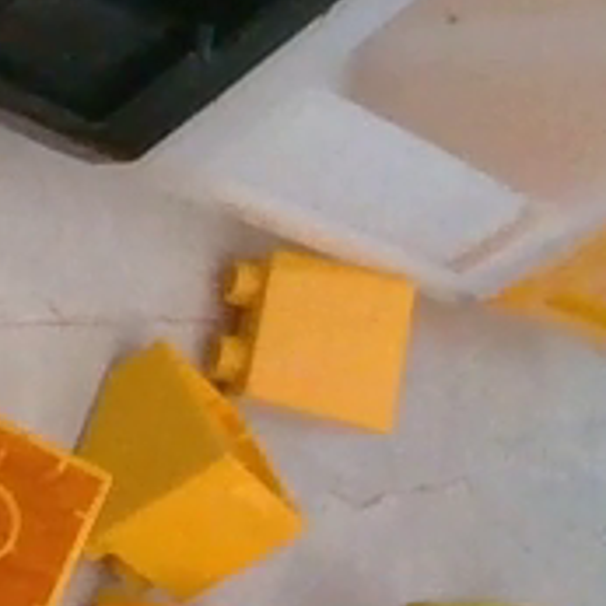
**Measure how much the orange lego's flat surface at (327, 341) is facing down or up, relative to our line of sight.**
up by 3 degrees

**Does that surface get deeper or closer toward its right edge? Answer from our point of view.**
deeper

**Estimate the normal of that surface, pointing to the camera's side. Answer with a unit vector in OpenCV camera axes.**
x=0.29, y=-0.08, z=-0.95

